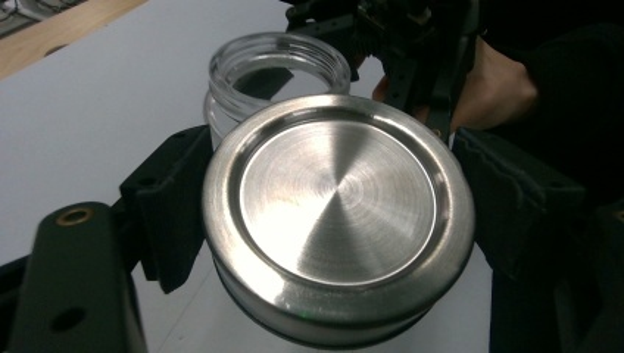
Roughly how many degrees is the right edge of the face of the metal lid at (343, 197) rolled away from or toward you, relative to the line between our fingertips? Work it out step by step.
Normal (right, down, forward): x=0.02, y=-0.48, z=-0.87
Line between the fingertips: x=1.00, y=0.00, z=0.00
Result: away from me by 1°
